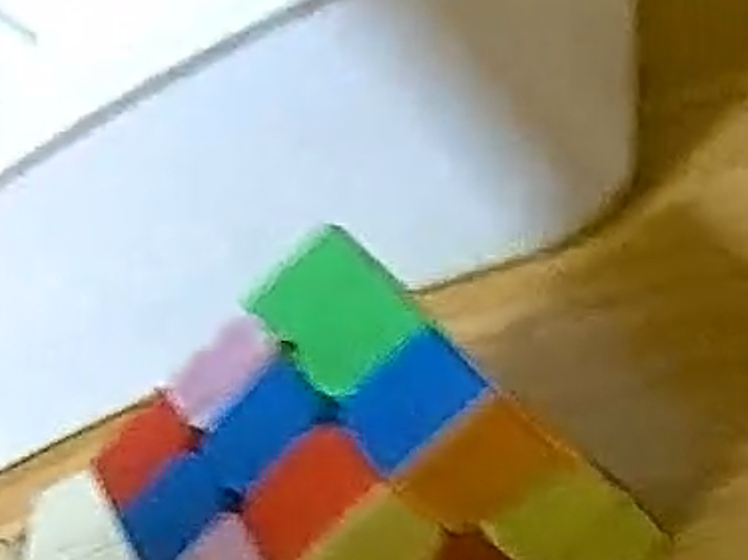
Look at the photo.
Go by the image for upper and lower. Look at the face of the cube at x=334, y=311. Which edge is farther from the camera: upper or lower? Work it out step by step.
Normal (right, down, forward): x=-0.57, y=-0.56, z=-0.60
Result: the upper edge
